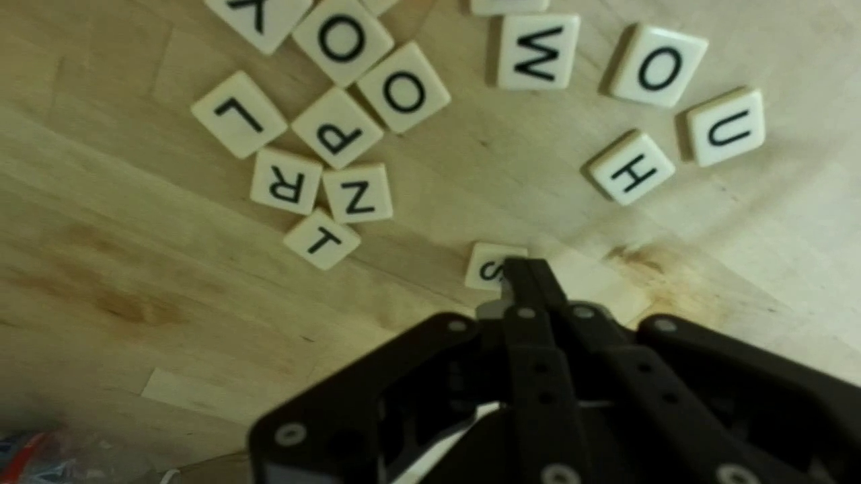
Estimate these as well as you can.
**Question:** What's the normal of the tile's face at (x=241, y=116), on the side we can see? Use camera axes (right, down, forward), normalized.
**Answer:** (0.03, 0.61, -0.79)

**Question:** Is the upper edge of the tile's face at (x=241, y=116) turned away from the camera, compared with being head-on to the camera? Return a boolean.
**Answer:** False

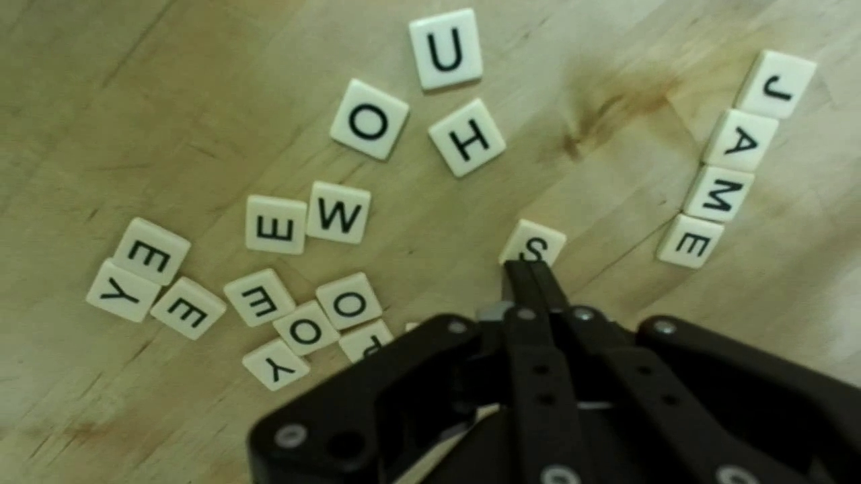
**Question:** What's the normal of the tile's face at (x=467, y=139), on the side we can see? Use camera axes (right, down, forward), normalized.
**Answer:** (0.09, 0.48, -0.87)

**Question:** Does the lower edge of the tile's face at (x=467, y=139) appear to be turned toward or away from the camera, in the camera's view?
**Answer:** Away

